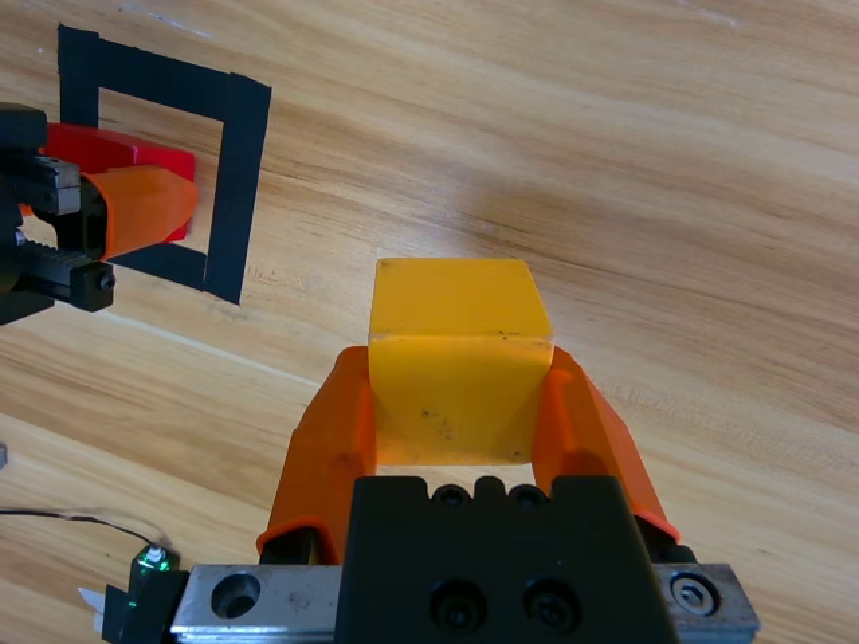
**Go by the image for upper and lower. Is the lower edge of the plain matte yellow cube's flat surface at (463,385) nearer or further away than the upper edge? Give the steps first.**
Normal (right, down, forward): [0.01, 0.52, -0.86]
Result: Further away.

